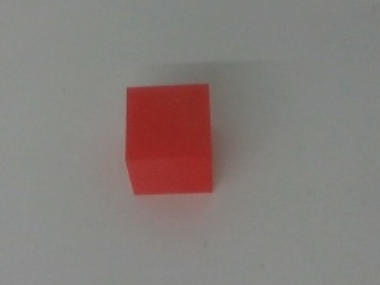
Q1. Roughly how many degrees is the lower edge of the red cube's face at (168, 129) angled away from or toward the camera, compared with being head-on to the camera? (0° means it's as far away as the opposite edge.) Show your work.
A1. Normal (right, down, forward): [-0.05, -0.49, -0.87]
Result: toward by 31 degrees

